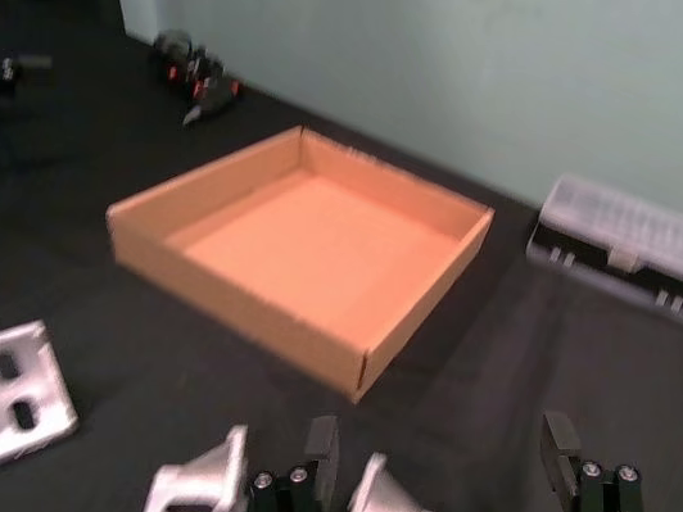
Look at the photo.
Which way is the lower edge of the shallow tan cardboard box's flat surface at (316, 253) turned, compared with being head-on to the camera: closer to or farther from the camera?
Closer
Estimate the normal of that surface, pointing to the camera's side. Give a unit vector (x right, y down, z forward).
(0.13, -0.79, -0.60)
